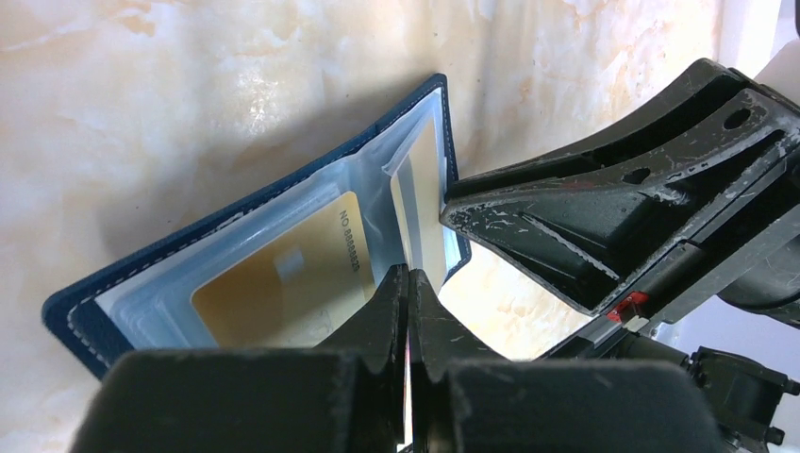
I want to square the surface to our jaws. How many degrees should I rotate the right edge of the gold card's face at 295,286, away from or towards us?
turn it towards us by 41°
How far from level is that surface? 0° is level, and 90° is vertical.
1°
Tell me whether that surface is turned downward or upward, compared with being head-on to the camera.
down
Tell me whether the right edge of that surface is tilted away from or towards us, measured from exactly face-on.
away
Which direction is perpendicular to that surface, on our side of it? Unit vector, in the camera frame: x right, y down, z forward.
(0.64, 0.29, -0.71)
